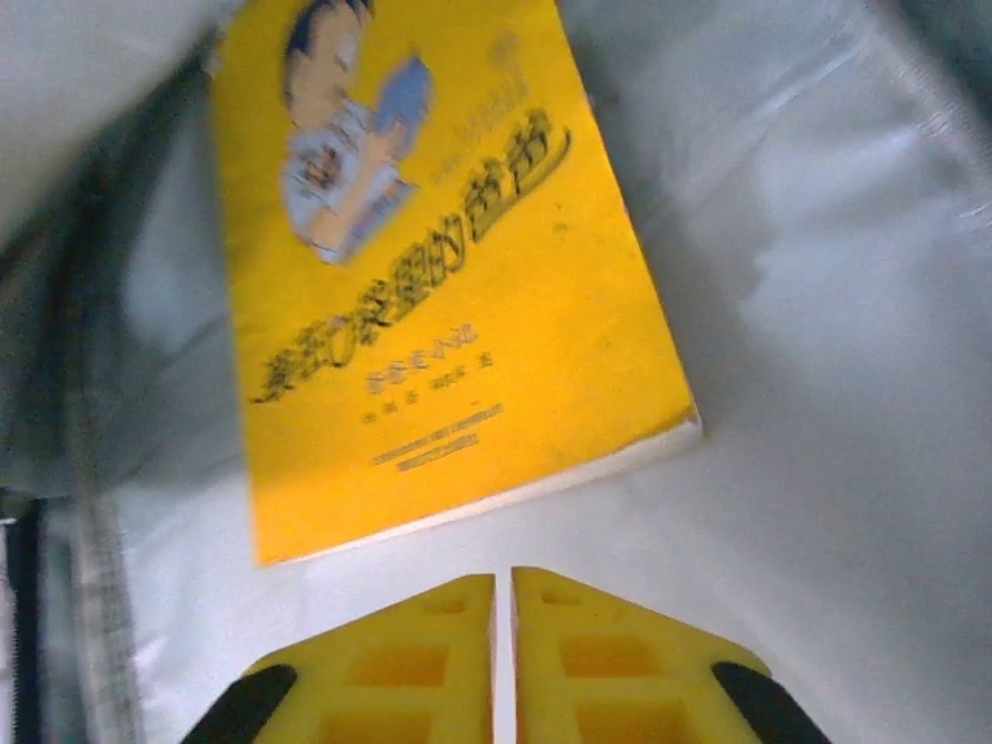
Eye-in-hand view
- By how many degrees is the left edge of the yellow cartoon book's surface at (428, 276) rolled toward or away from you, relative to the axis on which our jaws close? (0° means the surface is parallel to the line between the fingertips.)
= 34 degrees away
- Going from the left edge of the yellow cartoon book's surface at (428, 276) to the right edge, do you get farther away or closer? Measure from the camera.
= closer
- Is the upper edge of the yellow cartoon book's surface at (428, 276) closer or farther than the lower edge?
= farther
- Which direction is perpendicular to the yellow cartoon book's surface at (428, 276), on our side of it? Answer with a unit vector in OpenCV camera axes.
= (-0.57, -0.11, -0.82)
